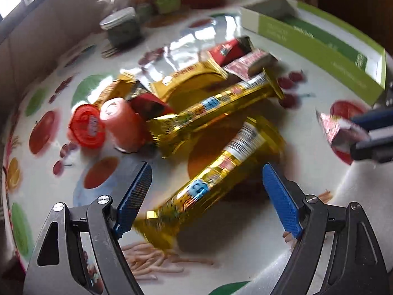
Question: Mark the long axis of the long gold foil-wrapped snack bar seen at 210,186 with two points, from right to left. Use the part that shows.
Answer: 274,126 and 141,237

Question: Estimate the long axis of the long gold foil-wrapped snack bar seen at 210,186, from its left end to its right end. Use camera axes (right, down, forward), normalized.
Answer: x=0.77, y=-0.63, z=0.09

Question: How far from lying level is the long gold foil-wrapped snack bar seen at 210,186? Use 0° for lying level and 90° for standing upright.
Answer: 3 deg.

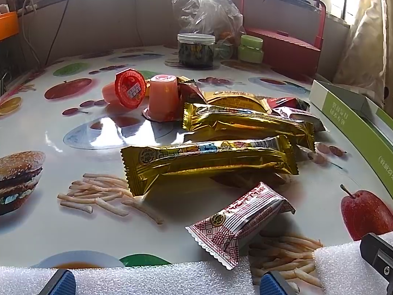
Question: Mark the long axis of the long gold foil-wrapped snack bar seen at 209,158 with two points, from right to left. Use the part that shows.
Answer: 296,151 and 123,169

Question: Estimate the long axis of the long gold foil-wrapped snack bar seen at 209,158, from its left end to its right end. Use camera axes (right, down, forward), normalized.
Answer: x=0.97, y=-0.11, z=0.23

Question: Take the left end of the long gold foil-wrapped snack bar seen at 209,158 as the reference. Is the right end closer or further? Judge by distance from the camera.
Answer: Further.

